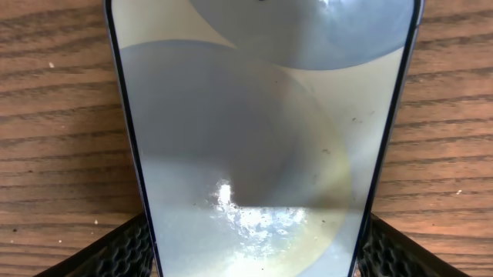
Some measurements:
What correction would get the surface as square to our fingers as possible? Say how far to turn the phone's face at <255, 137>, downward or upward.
turn it downward by 3 degrees
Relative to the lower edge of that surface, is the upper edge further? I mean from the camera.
no
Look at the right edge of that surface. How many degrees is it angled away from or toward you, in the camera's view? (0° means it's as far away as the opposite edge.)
toward me by 1 degree
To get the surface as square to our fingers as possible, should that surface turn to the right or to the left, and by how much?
turn it to the right by 2 degrees
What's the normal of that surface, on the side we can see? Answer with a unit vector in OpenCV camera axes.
(-0.04, 0.39, -0.92)
